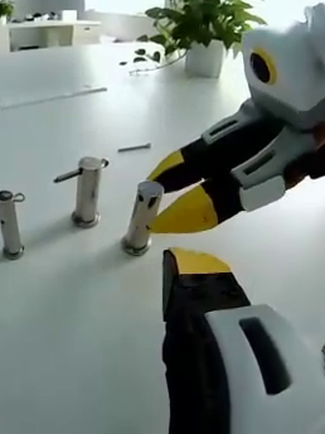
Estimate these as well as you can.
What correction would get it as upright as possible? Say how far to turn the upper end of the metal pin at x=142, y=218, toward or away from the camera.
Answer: 0°
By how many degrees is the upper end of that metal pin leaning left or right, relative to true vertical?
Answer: 0°
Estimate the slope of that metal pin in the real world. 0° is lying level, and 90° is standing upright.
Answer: 90°
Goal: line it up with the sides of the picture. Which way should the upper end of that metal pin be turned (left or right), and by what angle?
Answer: turn it 16° left
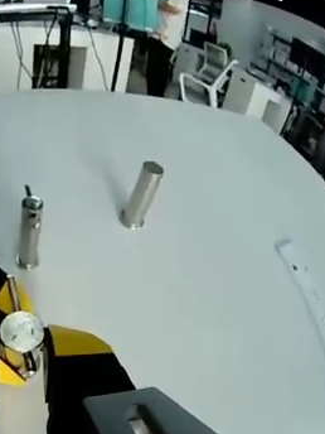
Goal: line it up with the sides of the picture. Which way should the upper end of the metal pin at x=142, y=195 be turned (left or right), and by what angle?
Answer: turn it 24° left
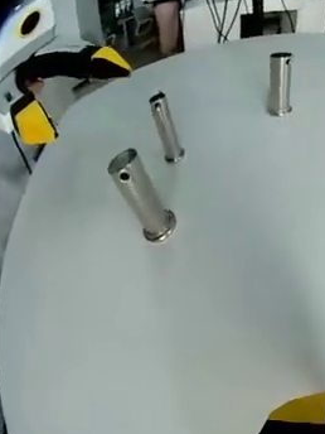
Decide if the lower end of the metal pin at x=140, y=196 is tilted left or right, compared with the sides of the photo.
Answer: right
